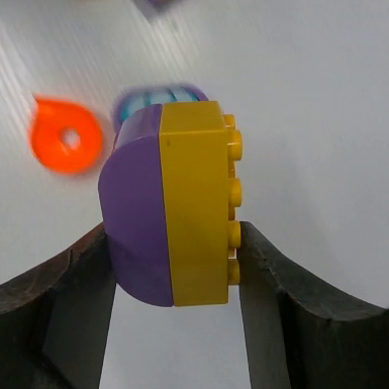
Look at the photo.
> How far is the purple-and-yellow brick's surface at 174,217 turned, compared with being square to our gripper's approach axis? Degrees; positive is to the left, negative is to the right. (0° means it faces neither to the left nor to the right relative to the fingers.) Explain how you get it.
Normal (right, down, forward): [0.01, 0.48, -0.88]
Fingers: [0.00, -0.79, 0.61]
Result: -1
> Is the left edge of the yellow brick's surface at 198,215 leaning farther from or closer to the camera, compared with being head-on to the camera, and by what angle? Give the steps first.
Normal (right, down, forward): [0.03, 0.48, -0.88]
Result: Closer by 2°.
